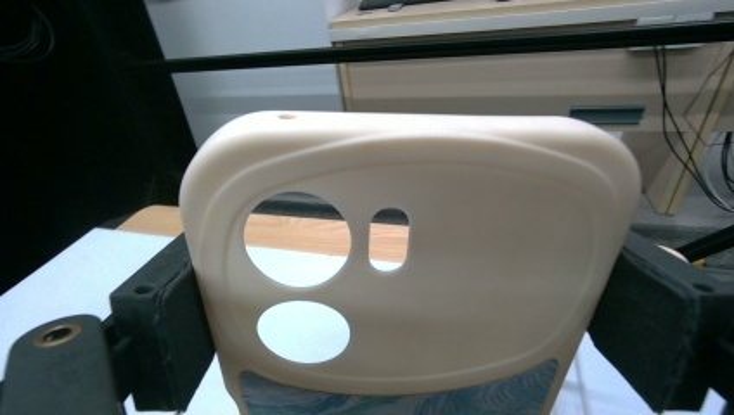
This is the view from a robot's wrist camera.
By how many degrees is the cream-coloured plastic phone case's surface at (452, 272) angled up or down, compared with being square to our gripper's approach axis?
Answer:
5° down.
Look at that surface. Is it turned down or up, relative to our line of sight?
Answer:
Down.
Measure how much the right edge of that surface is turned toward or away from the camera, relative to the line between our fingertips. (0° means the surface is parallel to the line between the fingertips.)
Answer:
1° toward the camera.
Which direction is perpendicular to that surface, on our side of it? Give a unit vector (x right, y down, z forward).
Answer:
x=0.00, y=0.38, z=-0.92
